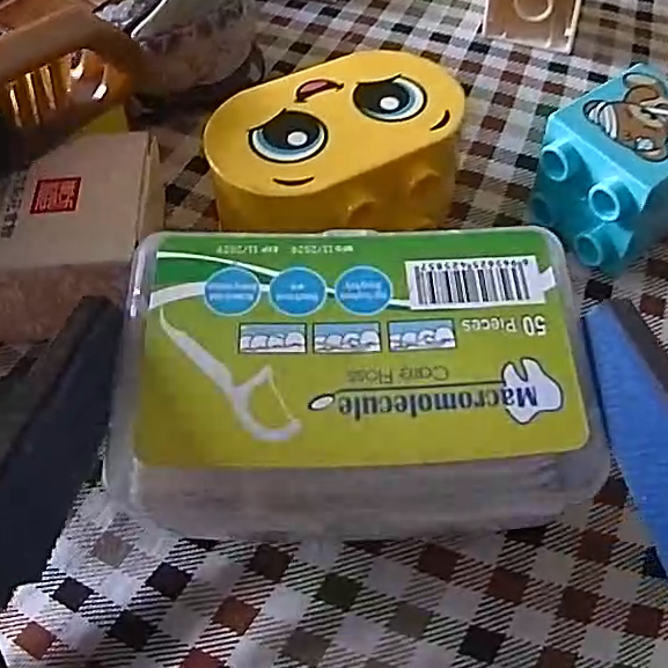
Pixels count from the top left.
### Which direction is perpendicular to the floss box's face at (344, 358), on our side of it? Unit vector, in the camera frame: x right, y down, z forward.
x=0.01, y=-0.47, z=-0.88

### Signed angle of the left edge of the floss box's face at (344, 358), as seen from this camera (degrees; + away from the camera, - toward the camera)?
-1

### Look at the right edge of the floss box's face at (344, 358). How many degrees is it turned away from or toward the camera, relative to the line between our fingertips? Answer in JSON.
{"direction": "away", "degrees": 1}

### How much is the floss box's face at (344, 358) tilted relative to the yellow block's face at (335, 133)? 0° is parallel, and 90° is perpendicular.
4 degrees

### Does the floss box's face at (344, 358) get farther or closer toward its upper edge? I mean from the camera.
Farther

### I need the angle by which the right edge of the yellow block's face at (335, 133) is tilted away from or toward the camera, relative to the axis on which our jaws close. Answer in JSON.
{"direction": "none", "degrees": 0}

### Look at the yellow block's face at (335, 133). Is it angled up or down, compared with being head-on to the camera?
Up

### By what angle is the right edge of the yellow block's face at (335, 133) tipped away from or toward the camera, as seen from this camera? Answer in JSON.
{"direction": "toward", "degrees": 1}

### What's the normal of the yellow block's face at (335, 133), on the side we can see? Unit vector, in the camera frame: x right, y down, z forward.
x=-0.02, y=-0.53, z=-0.85

